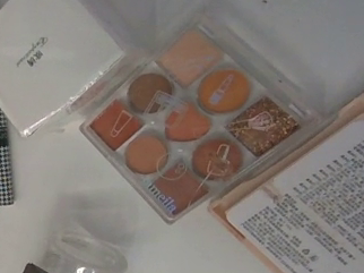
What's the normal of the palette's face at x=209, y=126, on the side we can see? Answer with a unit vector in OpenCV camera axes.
(-0.19, 0.06, -0.98)
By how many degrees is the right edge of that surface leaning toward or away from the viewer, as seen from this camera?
Toward by 9°
